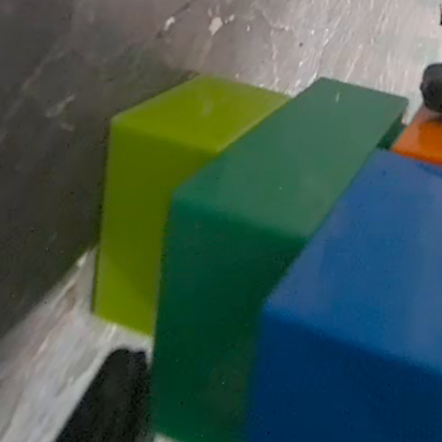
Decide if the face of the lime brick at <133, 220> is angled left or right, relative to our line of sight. left
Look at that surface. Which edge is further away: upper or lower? the lower edge
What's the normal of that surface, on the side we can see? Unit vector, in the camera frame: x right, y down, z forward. x=-0.33, y=0.40, z=-0.85
